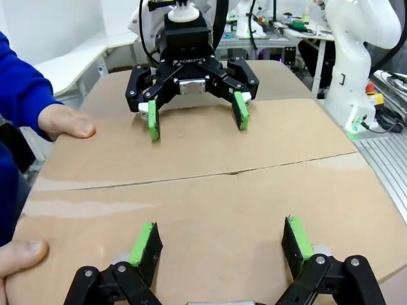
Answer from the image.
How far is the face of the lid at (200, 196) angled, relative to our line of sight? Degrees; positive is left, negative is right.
7
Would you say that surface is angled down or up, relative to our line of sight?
Up
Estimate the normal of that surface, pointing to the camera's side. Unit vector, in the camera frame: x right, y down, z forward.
x=-0.08, y=-0.79, z=-0.61
